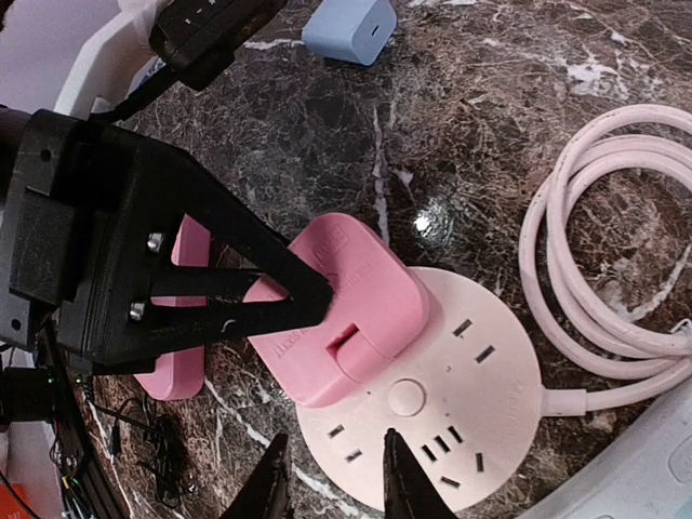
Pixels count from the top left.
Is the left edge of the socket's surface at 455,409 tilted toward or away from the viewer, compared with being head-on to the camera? Away
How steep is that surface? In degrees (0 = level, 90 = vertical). 1 degree
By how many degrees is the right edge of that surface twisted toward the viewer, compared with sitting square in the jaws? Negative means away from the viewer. 28
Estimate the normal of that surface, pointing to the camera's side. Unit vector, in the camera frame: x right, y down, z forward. x=-0.45, y=-0.20, z=-0.87
